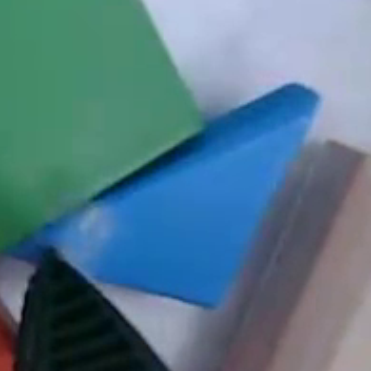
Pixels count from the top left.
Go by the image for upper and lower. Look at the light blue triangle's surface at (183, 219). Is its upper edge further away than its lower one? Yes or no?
No.

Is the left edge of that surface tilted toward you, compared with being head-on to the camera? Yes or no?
Yes.

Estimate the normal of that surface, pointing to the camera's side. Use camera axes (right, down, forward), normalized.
(0.44, 0.36, -0.82)

